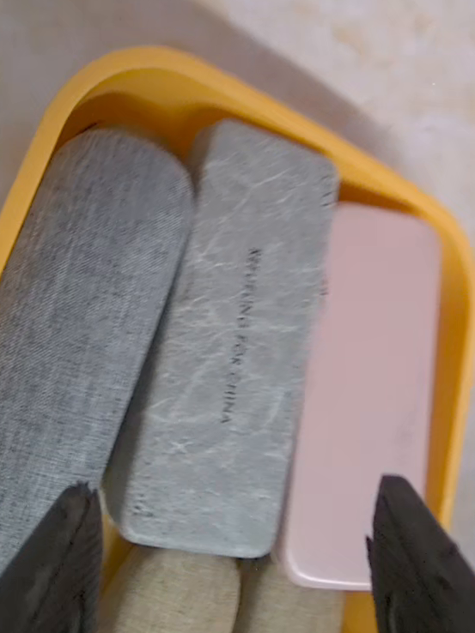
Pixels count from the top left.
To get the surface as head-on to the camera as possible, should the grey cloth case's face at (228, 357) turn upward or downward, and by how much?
turn it up by 7 deg
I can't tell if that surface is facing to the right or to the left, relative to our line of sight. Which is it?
right
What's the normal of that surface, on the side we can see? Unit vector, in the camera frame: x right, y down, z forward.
x=0.41, y=0.05, z=-0.91
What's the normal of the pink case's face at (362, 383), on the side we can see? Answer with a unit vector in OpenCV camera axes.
x=0.39, y=0.09, z=-0.92
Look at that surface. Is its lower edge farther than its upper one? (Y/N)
Y
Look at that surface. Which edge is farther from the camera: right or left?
right
